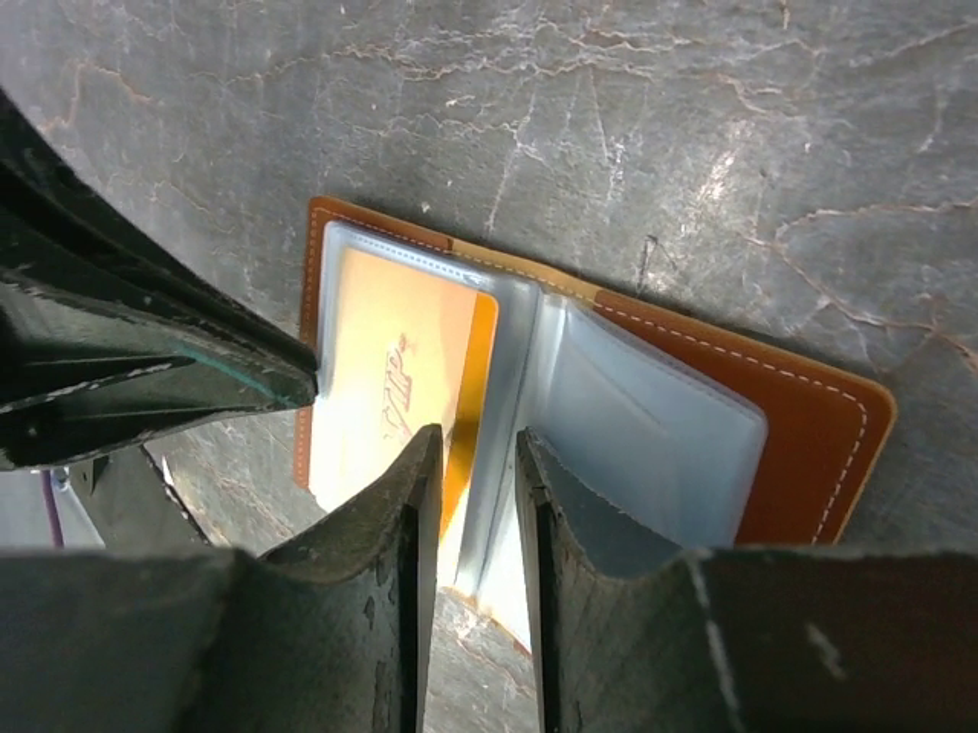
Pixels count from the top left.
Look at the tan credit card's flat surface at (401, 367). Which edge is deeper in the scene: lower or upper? The lower edge
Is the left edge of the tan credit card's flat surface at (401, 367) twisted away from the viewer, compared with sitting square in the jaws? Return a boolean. True
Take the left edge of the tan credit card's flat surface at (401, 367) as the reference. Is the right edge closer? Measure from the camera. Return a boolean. True
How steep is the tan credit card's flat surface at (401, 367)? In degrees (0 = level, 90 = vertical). 1 degree
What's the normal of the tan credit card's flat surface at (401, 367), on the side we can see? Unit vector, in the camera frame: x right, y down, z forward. (-0.62, 0.20, -0.76)
